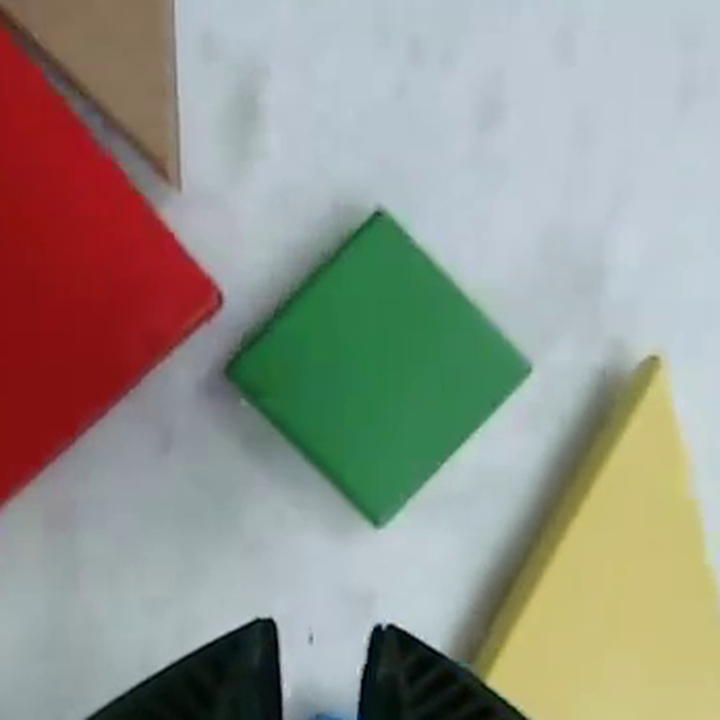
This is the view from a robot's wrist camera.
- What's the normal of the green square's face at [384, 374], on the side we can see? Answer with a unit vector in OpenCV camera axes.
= x=0.13, y=-0.06, z=-0.99
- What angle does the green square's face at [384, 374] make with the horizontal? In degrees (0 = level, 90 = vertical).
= 1°
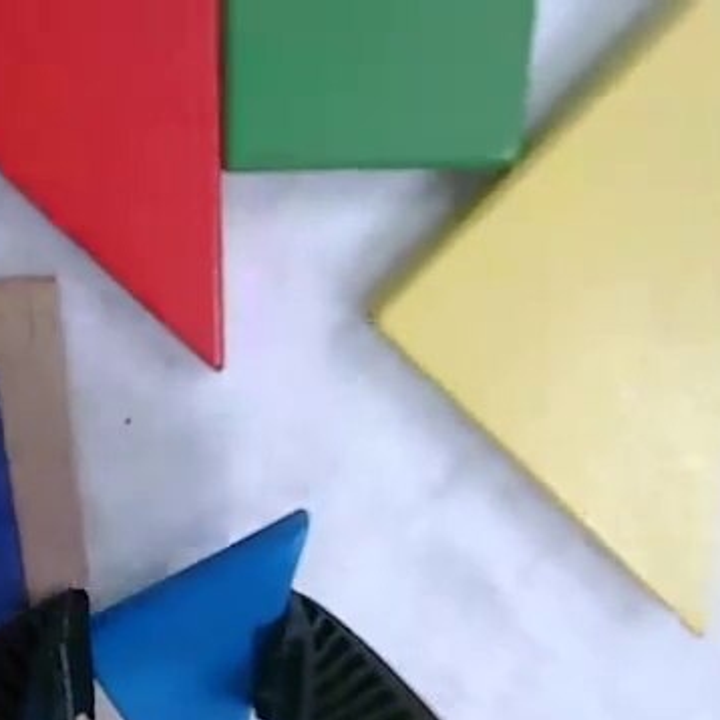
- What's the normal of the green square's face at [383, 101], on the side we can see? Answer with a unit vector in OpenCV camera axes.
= x=0.16, y=0.25, z=-0.95
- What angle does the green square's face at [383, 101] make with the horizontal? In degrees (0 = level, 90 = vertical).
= 1°
